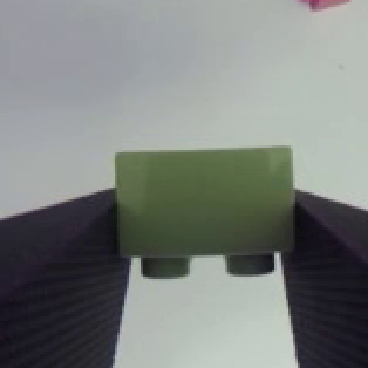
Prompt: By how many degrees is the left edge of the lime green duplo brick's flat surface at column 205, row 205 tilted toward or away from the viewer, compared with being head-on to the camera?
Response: 2 deg away from the viewer

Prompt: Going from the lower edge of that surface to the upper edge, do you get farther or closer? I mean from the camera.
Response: closer

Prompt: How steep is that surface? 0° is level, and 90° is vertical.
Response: 20 deg

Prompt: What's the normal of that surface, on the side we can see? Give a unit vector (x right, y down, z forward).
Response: (-0.08, 0.22, -0.97)

